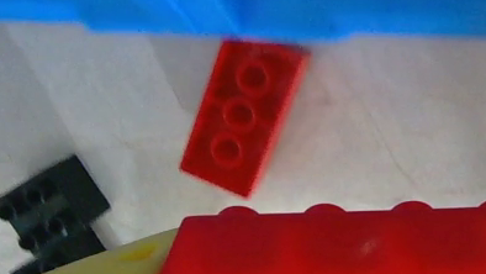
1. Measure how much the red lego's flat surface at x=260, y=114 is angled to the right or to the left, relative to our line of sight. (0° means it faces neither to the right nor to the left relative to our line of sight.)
20 degrees left
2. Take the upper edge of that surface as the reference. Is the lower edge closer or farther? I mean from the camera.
farther
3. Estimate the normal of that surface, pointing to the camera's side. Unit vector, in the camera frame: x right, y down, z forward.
[-0.36, 0.25, -0.90]
